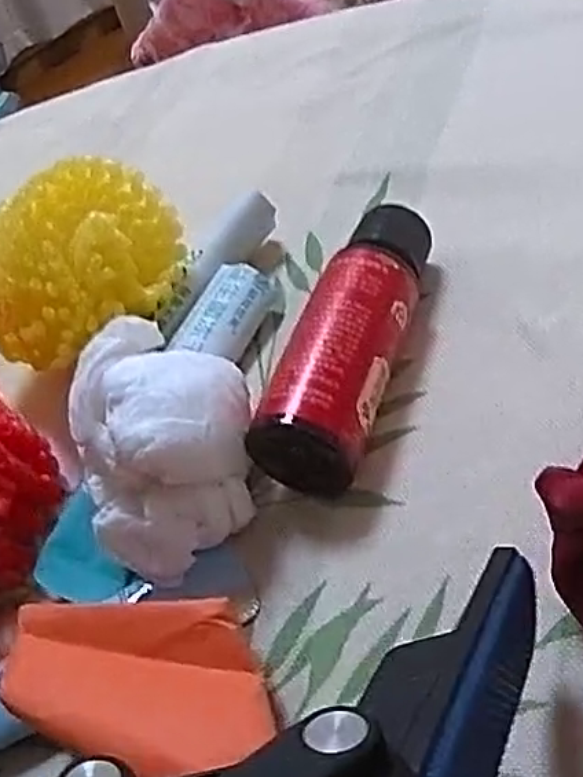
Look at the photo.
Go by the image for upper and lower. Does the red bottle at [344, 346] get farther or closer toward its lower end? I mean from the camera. Closer.
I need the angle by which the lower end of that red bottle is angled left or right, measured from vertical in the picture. Left by 23°.
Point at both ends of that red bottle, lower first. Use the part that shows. [289, 487] and [406, 208]
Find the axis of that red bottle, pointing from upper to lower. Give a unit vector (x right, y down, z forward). [-0.34, 0.76, -0.55]
